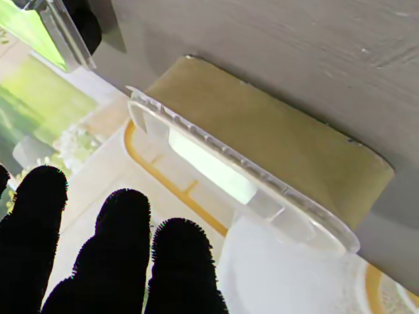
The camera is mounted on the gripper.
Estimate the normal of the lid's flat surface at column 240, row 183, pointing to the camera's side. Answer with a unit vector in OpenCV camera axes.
[-0.63, 0.72, -0.29]

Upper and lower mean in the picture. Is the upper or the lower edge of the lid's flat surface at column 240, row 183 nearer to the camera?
upper

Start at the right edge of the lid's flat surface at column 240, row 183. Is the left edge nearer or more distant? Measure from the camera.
more distant

